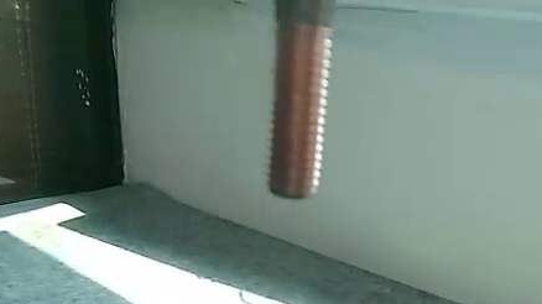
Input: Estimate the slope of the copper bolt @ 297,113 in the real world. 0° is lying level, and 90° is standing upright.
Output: 88 degrees
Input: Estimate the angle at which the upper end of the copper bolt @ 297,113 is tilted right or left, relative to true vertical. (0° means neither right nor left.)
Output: 2 degrees right
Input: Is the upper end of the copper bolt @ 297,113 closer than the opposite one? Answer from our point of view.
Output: yes
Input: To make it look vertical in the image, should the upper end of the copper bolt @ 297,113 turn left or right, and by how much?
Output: turn it 4 degrees left
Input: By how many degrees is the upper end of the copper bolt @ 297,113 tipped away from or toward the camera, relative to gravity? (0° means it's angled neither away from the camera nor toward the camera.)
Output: 0 degrees
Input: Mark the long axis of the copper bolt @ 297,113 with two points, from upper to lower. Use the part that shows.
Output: 304,22 and 290,197
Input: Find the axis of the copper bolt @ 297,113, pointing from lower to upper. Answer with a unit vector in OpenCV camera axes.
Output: [0.08, -0.98, -0.20]
